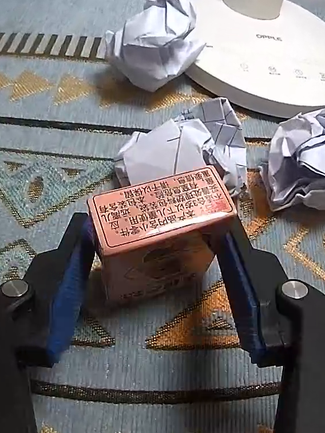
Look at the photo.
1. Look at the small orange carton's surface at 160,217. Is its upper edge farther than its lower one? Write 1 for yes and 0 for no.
1
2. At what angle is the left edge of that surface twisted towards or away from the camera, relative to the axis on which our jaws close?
5° towards
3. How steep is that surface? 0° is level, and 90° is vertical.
4°
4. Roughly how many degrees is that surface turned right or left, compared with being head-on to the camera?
8° right
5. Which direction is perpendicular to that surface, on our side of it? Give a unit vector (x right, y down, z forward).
(0.13, -0.41, -0.90)
